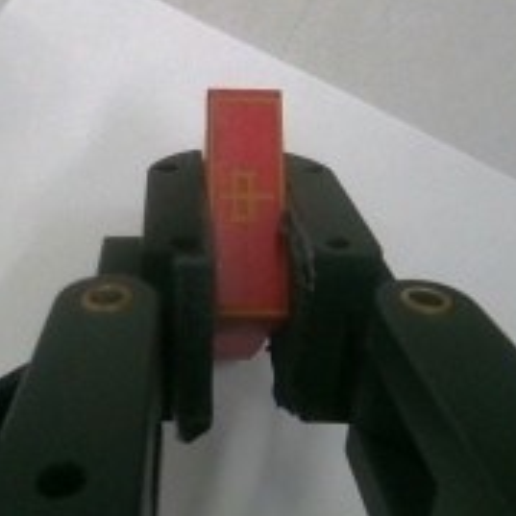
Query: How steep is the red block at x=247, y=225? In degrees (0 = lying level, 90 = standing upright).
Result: 0 deg
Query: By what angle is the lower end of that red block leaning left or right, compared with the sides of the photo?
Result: 2 deg right
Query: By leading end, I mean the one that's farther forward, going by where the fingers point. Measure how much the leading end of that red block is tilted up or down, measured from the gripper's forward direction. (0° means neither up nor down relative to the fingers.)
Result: 57 deg up
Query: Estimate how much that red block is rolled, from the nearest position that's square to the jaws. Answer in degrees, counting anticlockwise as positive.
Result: 0
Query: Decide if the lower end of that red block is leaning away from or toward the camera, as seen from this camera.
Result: toward the camera
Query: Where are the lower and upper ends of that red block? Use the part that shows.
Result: x=251, y=358 and x=243, y=89
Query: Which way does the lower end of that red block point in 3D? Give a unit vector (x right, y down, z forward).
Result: [0.04, 0.96, -0.28]
